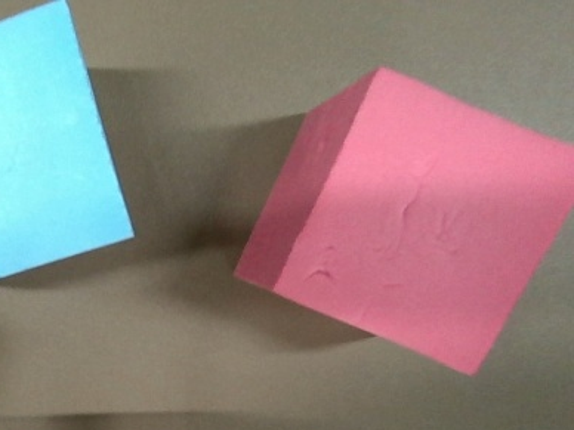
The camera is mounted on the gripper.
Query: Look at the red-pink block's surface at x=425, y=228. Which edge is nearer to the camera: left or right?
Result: Left
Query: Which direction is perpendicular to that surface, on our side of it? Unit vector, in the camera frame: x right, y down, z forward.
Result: (0.23, -0.04, -0.97)
